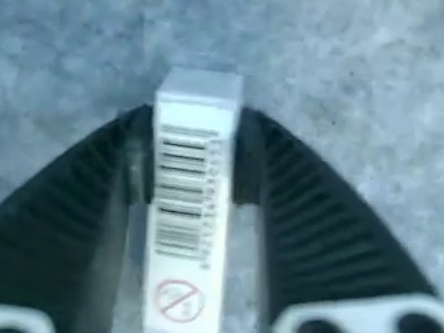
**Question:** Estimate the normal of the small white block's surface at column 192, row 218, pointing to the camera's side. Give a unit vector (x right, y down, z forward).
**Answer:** [-0.14, 0.47, -0.87]

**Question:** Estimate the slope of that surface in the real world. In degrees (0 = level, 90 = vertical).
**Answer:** 9 degrees

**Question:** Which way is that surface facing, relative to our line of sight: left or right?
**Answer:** left

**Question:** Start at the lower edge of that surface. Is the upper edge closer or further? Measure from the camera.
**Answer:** closer

